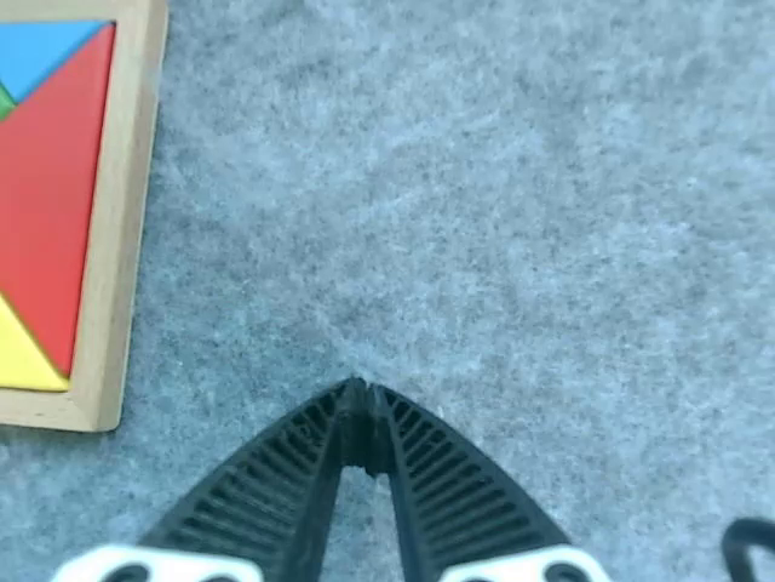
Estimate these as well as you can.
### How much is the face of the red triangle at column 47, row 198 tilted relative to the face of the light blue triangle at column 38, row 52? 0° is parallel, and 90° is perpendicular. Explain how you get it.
Normal (right, down, forward): (-0.10, -0.14, -0.98)
Other normal: (-0.13, -0.16, -0.98)
Result: 2 deg

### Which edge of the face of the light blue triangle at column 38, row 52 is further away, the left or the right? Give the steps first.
Normal (right, down, forward): (-0.13, -0.16, -0.98)
Result: the left edge

